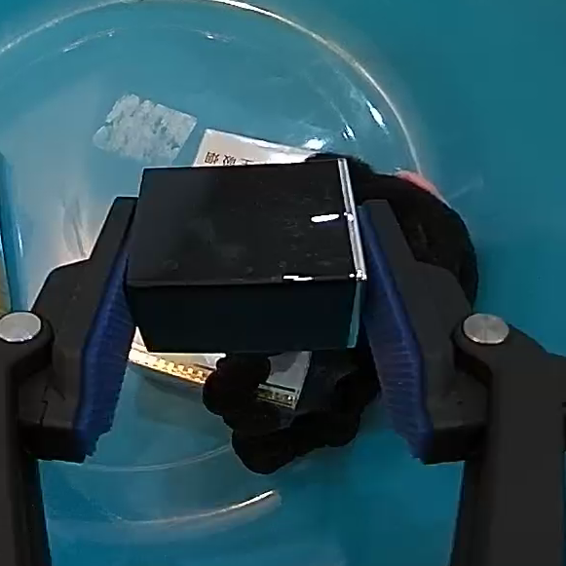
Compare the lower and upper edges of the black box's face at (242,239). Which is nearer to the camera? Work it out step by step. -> Normal (right, down, forward): x=-0.01, y=-0.51, z=-0.86
Result: Lower
